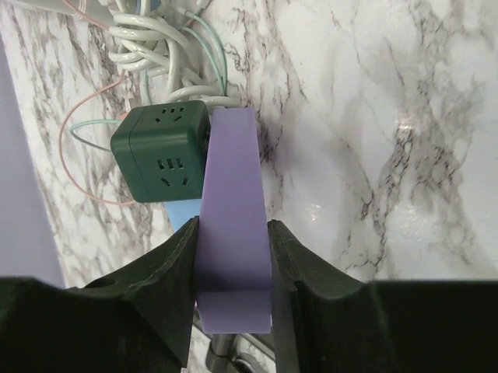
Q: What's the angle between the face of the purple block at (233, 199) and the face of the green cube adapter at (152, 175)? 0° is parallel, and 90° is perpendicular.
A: 87°
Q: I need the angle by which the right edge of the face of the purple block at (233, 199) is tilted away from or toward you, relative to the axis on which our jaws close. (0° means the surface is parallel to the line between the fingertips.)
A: toward me by 1°
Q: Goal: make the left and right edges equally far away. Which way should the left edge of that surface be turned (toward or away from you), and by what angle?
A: turn it toward me by 6°
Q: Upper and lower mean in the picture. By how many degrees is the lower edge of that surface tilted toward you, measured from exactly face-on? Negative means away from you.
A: 47
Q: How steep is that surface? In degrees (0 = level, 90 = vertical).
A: 69°
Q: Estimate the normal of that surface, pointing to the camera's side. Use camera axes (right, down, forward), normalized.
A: [-0.03, -0.76, -0.65]
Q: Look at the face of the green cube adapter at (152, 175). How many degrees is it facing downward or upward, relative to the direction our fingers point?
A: upward by 12°
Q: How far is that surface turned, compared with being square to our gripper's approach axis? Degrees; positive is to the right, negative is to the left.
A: -2
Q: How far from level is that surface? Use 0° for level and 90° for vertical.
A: 39°
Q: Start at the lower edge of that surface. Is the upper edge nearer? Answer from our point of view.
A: yes
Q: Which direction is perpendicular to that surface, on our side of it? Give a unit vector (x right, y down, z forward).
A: [-0.03, 0.61, -0.79]
